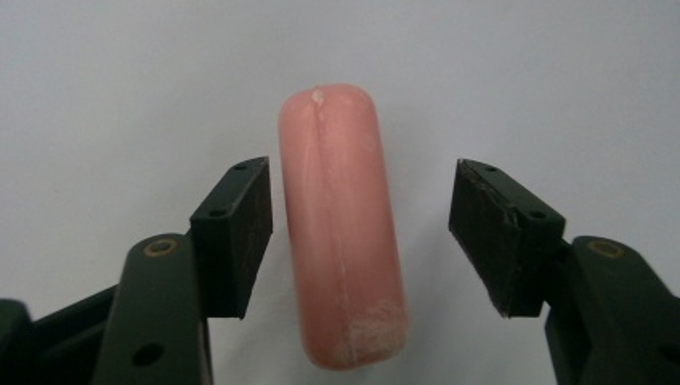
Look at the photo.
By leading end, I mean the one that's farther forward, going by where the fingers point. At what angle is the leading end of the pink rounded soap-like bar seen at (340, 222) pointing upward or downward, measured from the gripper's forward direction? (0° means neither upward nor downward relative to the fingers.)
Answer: Upward by 64 degrees
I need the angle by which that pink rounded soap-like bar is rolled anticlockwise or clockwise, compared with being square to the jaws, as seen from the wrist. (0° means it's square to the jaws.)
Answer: Anticlockwise by 8 degrees
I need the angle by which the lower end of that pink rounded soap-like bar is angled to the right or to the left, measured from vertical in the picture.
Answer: To the right by 7 degrees
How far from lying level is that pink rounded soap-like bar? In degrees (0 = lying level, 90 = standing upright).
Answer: 1 degree
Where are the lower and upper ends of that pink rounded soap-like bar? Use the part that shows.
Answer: (358, 367) and (324, 85)
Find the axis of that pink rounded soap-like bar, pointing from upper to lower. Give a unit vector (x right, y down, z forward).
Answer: x=0.12, y=0.98, z=-0.15
